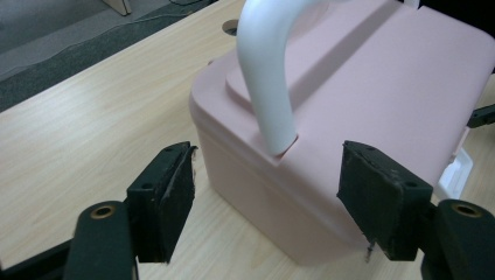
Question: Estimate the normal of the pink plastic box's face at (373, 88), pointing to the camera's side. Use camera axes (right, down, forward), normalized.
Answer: x=0.05, y=-0.51, z=-0.86

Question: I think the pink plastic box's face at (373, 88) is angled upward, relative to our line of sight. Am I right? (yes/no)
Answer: Yes

